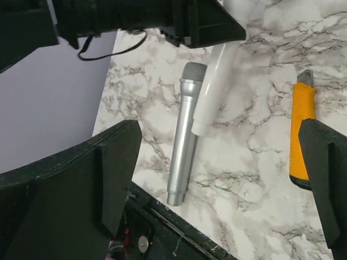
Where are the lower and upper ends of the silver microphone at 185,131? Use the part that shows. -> 175,206 and 193,62
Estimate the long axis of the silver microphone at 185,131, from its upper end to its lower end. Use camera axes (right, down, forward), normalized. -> [-0.11, 0.97, 0.21]
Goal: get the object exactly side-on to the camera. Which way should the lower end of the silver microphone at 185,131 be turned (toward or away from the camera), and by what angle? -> Turn it 13 degrees toward the camera
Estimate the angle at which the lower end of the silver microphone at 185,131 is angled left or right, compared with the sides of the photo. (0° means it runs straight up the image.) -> 7 degrees left
